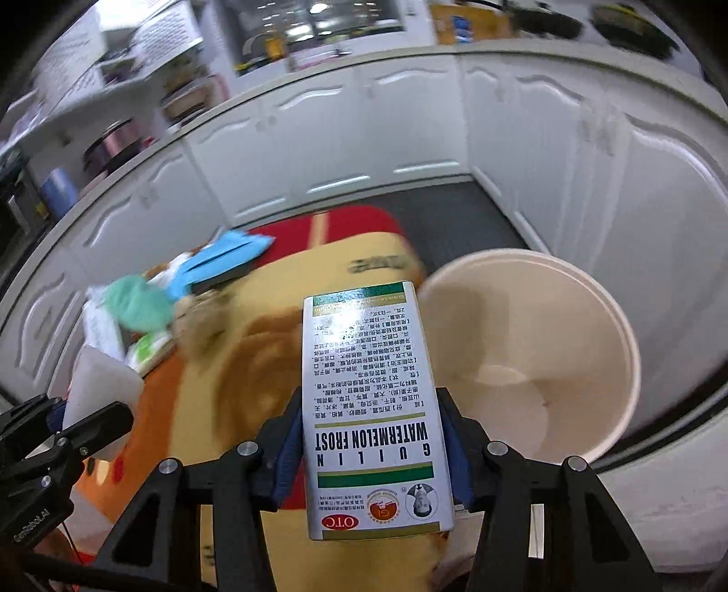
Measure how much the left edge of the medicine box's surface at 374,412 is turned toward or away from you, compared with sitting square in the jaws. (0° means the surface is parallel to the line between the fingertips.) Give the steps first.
Normal (right, down, forward): x=-0.11, y=-0.61, z=-0.79
Line between the fingertips: x=1.00, y=0.00, z=-0.01
Result: away by 6 deg
